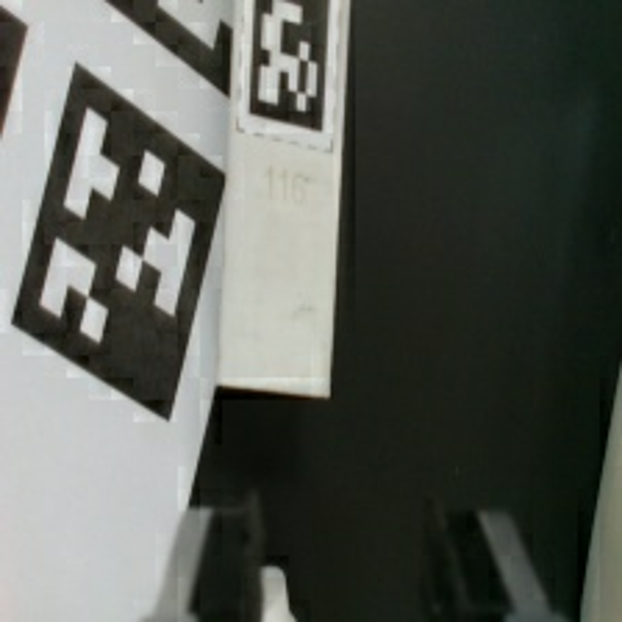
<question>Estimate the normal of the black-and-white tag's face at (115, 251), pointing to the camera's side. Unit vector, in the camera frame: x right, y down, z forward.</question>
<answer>[0.18, 0.04, -0.98]</answer>
